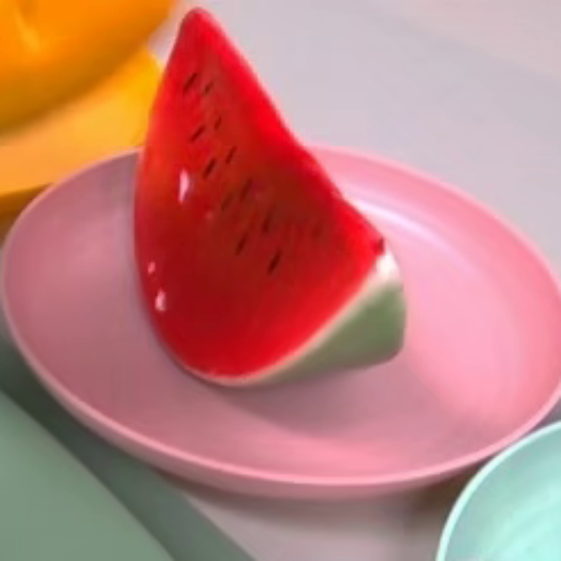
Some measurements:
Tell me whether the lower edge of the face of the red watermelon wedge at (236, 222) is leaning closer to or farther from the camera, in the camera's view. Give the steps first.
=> Normal (right, down, forward): x=-0.76, y=-0.21, z=-0.62
Result: closer
